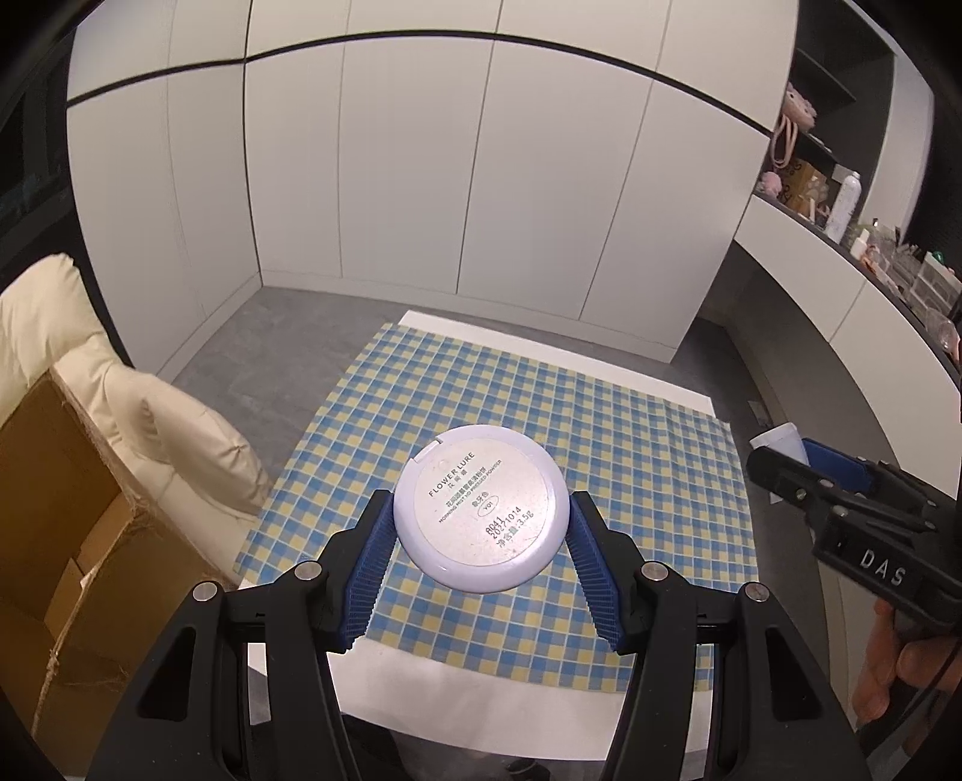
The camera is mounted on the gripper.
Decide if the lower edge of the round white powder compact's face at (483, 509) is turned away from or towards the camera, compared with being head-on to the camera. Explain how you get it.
Normal (right, down, forward): (-0.02, -0.52, -0.86)
Result: towards
